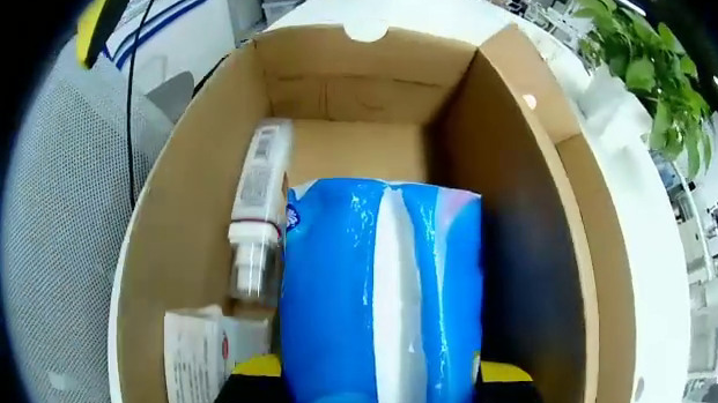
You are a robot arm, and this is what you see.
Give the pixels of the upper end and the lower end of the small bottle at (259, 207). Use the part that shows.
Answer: (278, 117) and (252, 299)
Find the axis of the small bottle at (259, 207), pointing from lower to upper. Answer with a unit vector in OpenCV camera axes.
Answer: x=-0.01, y=-0.91, z=0.41
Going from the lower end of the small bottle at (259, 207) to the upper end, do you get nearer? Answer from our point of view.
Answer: No
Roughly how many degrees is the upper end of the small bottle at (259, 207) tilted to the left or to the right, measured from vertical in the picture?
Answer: To the right by 8 degrees
